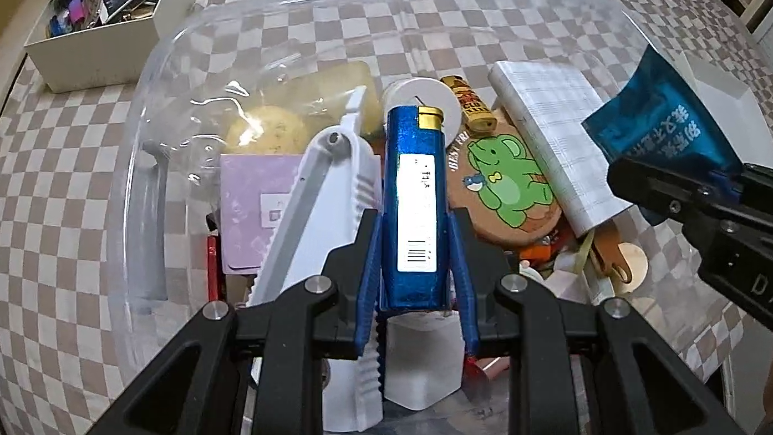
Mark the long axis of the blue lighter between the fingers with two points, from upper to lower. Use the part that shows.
column 415, row 106 and column 416, row 313
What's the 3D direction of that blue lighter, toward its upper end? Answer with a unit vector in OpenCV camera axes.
(0.03, -0.97, 0.24)
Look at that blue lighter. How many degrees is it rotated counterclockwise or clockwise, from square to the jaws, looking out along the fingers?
0 degrees
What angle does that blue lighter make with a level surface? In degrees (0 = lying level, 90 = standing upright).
1 degree
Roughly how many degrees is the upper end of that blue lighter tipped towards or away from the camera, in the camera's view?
17 degrees away
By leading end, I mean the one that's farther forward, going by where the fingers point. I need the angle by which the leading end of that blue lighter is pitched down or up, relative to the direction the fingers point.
46 degrees up
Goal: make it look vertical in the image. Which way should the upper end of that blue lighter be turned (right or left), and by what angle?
0 degrees
